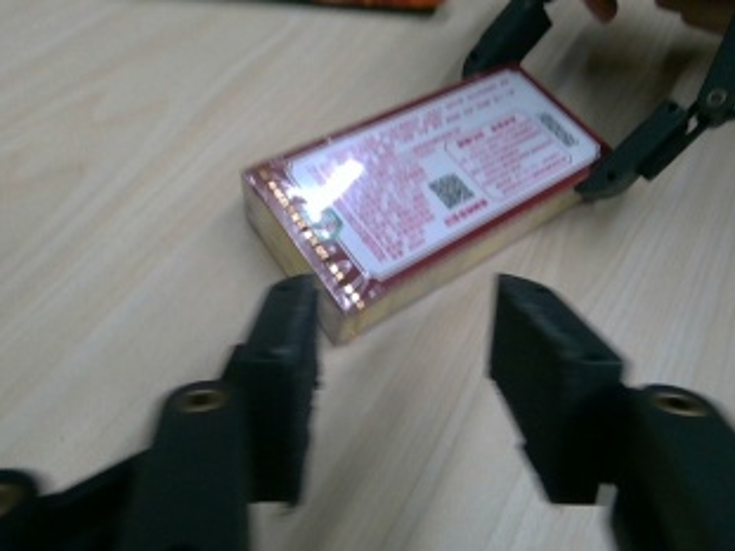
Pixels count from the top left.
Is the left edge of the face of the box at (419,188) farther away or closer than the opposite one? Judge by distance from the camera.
closer
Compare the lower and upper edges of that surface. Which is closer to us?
the lower edge
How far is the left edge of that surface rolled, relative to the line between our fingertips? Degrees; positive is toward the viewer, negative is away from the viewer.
7
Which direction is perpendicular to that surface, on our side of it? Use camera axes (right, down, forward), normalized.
x=0.14, y=-0.47, z=-0.87
